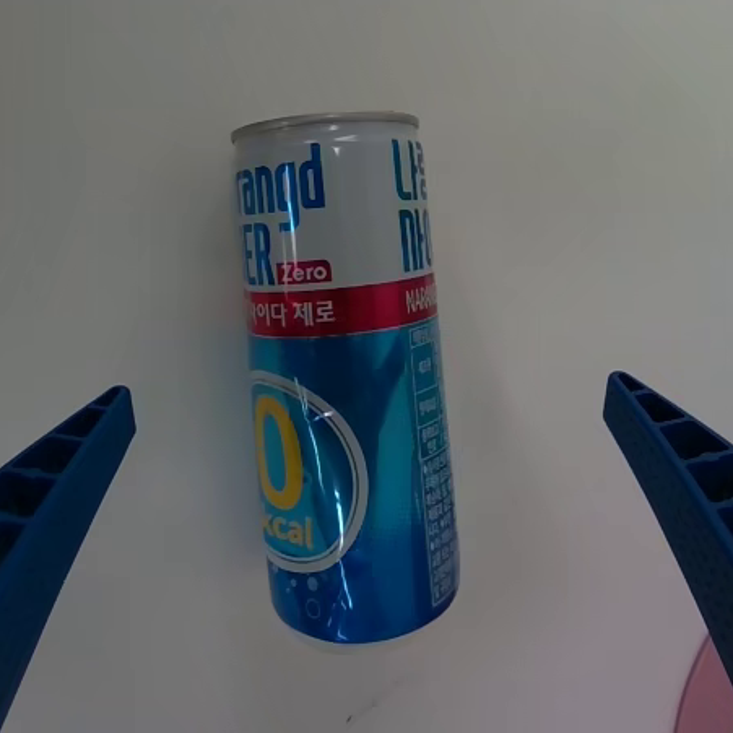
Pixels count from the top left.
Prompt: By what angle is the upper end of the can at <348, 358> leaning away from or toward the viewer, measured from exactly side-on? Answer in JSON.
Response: {"direction": "toward", "degrees": 13}

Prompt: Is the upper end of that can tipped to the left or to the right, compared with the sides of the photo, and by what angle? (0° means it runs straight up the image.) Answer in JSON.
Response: {"direction": "left", "degrees": 2}

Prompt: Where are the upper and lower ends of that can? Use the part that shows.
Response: <337, 113> and <360, 644>

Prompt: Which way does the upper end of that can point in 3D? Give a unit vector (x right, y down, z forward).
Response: [-0.04, -0.98, -0.21]

